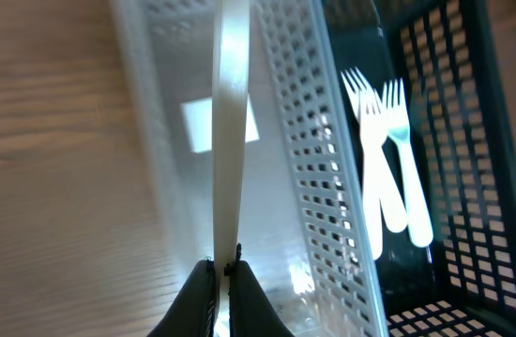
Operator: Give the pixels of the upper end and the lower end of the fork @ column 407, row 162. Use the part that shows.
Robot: column 390, row 81 and column 423, row 246
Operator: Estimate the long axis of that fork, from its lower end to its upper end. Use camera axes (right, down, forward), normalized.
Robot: [-0.21, -0.98, -0.06]
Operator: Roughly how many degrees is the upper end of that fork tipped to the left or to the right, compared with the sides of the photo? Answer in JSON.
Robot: {"direction": "left", "degrees": 11}
